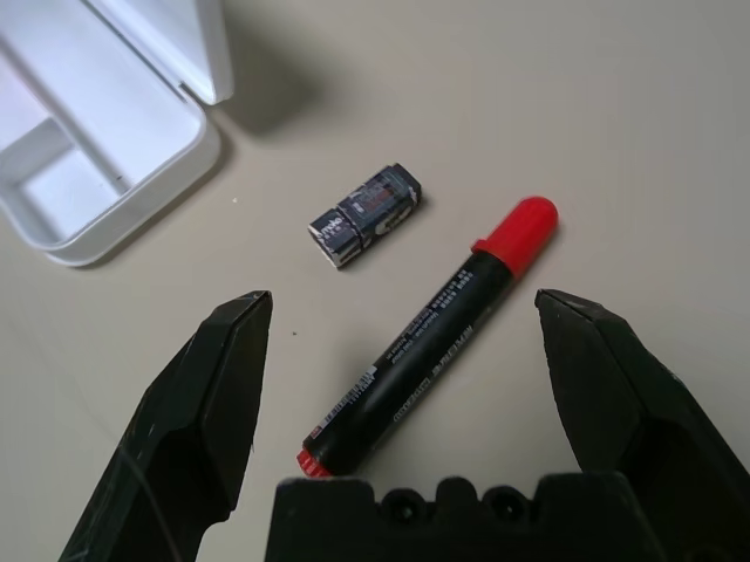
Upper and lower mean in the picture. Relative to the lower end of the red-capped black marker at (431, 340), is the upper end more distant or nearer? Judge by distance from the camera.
more distant
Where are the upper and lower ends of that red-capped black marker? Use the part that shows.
(549, 201) and (312, 479)
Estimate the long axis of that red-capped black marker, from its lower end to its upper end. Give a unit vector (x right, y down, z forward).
[0.66, -0.72, 0.21]
